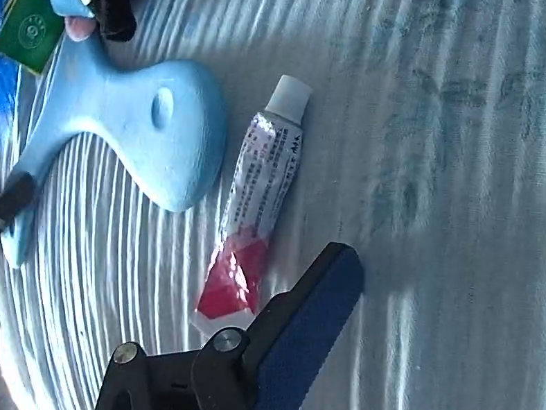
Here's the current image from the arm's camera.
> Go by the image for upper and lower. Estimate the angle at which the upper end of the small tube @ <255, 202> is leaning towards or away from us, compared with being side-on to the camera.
Towards us by 6 degrees
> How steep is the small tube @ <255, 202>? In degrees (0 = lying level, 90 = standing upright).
2 degrees
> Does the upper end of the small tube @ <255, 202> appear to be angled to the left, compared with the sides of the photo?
No
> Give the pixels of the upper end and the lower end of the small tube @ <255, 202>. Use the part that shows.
<297, 79> and <228, 328>
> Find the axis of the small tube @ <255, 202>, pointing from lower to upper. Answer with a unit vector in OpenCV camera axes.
[0.31, -0.95, -0.09]
